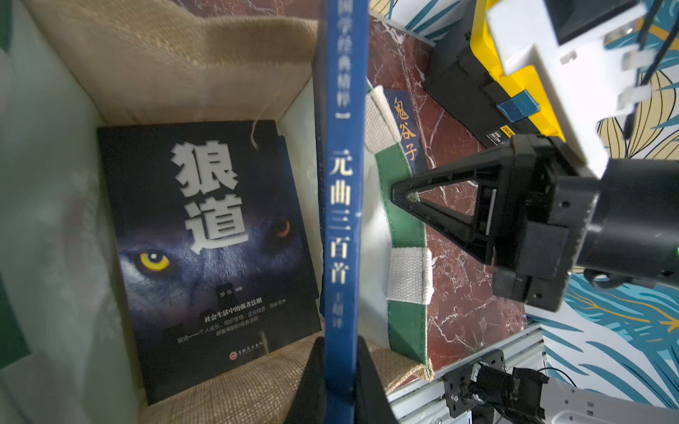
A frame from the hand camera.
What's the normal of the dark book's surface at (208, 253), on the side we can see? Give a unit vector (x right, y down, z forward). (0.40, -0.14, -0.91)
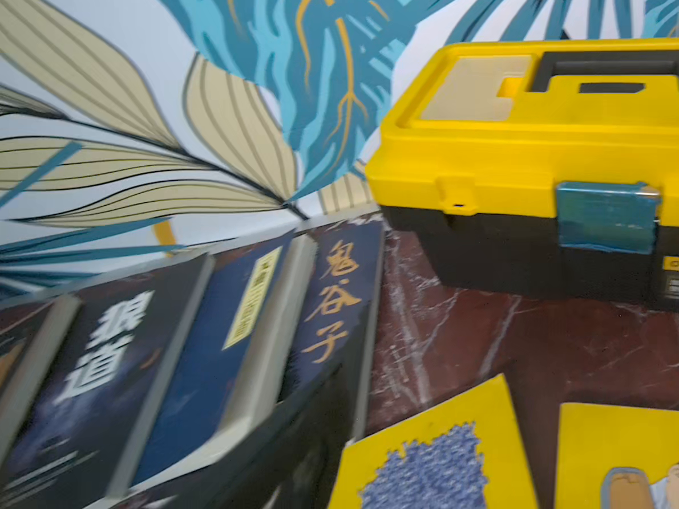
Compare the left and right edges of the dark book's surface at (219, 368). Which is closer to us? right
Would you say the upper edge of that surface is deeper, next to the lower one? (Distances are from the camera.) yes
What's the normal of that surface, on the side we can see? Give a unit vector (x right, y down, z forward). (-0.69, -0.53, -0.49)
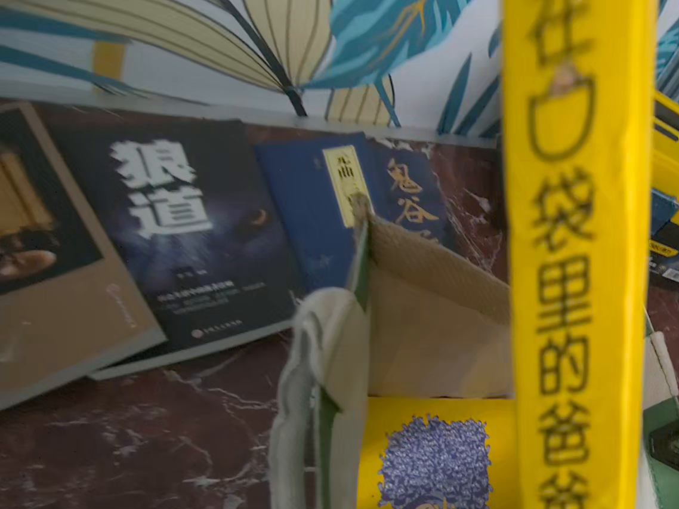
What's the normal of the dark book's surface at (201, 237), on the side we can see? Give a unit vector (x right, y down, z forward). (-0.07, -0.56, -0.83)
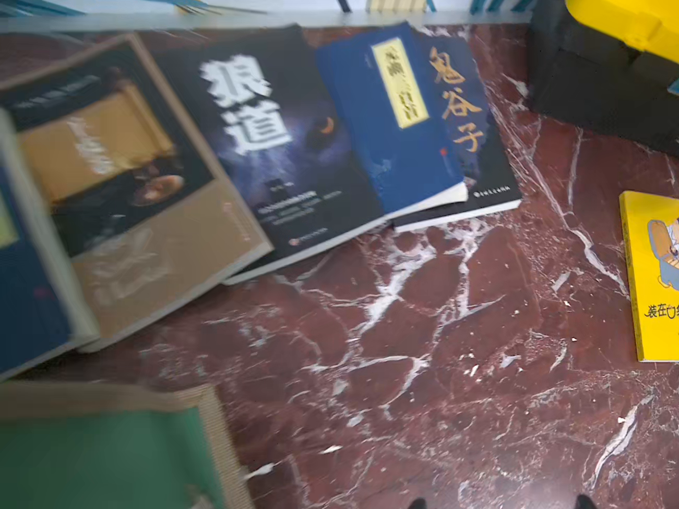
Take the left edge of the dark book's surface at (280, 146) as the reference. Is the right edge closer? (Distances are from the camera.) yes
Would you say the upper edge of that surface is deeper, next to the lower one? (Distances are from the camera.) yes
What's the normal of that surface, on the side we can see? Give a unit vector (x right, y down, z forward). (-0.21, -0.32, -0.92)
